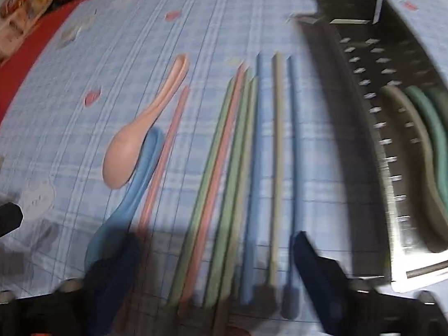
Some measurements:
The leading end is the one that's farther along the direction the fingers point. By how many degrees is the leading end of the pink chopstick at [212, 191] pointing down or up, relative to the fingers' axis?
55° up

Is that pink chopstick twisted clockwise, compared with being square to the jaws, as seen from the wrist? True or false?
true

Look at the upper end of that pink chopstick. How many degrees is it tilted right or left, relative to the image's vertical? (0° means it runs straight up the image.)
14° right

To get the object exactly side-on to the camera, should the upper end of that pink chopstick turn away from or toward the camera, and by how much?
turn it 19° toward the camera

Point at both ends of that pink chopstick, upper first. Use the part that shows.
[244, 64] and [181, 317]

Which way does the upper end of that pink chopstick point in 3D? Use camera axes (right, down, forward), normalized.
[0.22, -0.91, 0.35]

